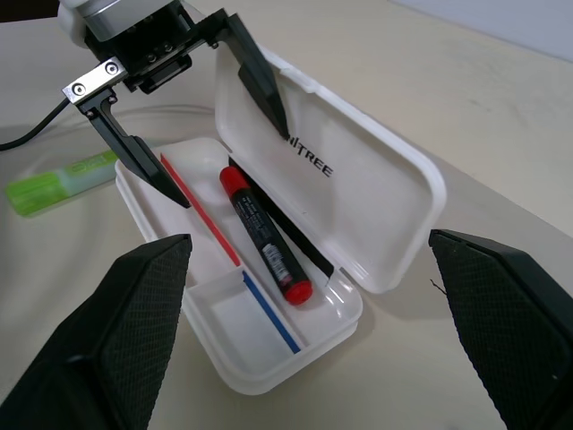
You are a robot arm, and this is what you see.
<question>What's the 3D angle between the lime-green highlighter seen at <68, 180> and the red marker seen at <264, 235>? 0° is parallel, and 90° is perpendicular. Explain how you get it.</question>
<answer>Ends: right <118, 160>; left <11, 203>
Axis, left to right (right, down, forward): x=0.74, y=-0.46, z=0.50
Other ends: upper <224, 168>; lower <304, 301>
Other axis, lower to upper: x=-0.46, y=-0.67, z=0.59
Result: 75°</answer>
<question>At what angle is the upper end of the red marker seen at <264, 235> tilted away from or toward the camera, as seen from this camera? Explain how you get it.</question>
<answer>Ends: upper <224, 168>; lower <304, 301>
Axis, lower to upper (right, down, forward): x=-0.46, y=-0.67, z=0.59
Result: 37° away</answer>
